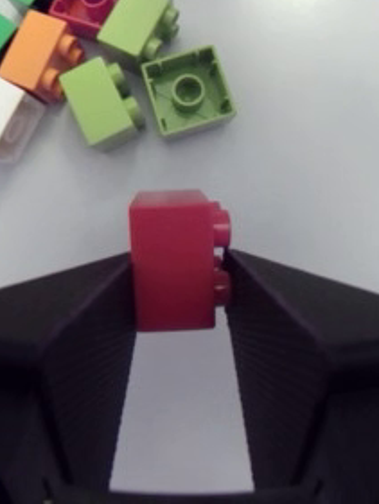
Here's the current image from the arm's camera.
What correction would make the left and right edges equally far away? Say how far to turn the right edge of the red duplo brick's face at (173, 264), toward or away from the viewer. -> 0 deg
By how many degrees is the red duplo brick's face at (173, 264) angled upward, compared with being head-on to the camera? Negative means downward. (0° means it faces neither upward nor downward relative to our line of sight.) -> -18
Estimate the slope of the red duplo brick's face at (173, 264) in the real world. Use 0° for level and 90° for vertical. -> 8 deg
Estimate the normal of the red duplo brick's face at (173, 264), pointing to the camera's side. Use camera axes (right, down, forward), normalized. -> (0.03, 0.28, -0.96)
